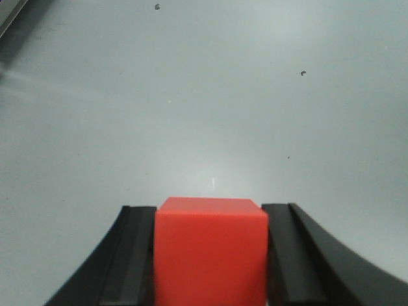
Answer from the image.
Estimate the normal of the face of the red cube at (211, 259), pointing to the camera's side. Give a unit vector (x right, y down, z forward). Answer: [0.04, 0.06, -1.00]
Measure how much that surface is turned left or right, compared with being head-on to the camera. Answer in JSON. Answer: {"direction": "right", "degrees": 4}
